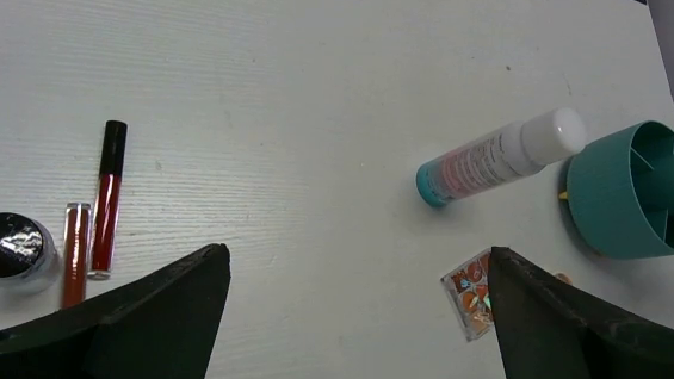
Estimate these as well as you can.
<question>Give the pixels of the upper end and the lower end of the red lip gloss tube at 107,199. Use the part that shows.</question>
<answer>117,121 and 98,279</answer>
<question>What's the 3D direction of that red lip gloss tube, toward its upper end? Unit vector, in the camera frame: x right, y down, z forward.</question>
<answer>x=0.02, y=-0.97, z=0.23</answer>
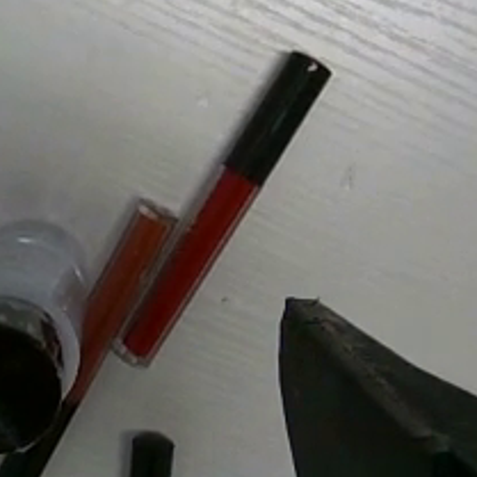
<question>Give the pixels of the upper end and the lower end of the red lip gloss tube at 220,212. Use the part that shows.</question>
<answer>313,58 and 128,361</answer>
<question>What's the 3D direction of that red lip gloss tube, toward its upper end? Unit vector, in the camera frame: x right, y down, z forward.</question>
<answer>x=0.52, y=-0.84, z=-0.17</answer>
